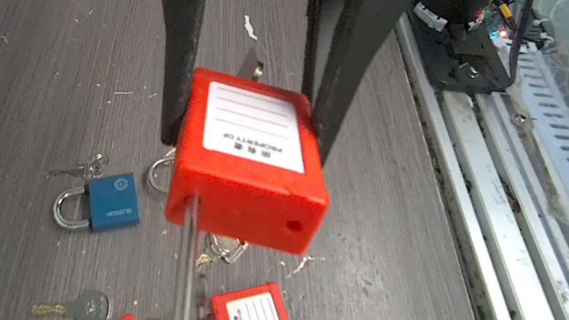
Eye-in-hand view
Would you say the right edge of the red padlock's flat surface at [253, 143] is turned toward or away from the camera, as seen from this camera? Away
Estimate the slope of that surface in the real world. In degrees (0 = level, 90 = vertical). 17°
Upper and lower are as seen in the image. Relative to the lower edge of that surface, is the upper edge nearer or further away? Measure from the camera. Further away
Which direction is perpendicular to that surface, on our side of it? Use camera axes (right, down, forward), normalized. [0.33, -0.71, -0.62]
